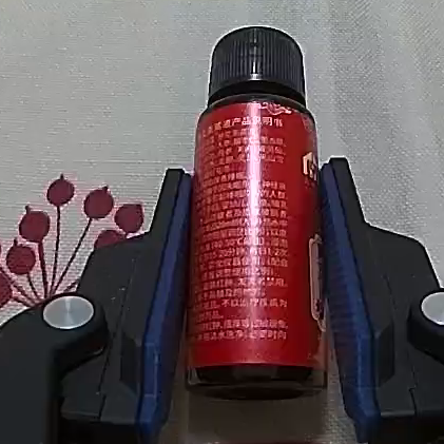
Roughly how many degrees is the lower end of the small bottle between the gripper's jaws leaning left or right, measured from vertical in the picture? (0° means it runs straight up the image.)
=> 0 degrees
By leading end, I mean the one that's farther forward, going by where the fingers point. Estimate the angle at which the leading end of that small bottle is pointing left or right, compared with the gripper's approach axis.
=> 0 degrees
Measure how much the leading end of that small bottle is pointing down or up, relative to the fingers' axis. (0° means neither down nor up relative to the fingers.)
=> 32 degrees up
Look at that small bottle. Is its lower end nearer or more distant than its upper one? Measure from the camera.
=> nearer
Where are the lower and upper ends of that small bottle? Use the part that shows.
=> (260, 398) and (259, 27)
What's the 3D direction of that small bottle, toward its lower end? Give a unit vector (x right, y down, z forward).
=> (-0.03, 0.91, -0.42)
